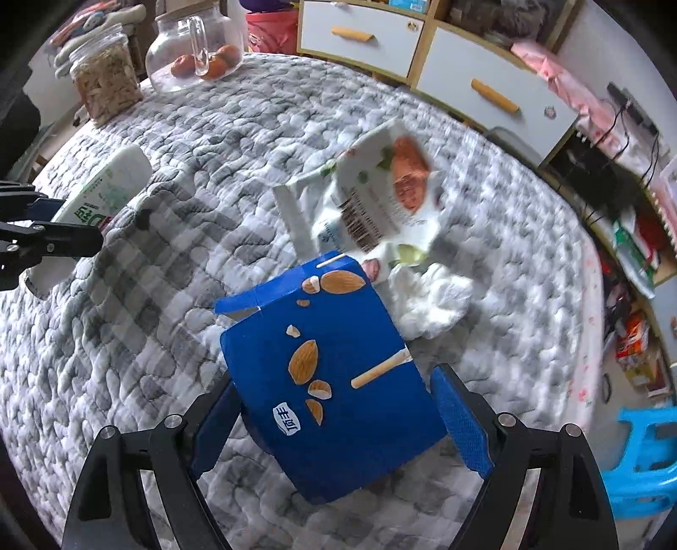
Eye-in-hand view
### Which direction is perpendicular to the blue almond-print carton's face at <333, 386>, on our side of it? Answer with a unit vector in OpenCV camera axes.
x=0.06, y=-0.34, z=-0.94

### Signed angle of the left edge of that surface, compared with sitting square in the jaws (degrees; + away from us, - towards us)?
-3

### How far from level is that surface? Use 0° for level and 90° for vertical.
6°

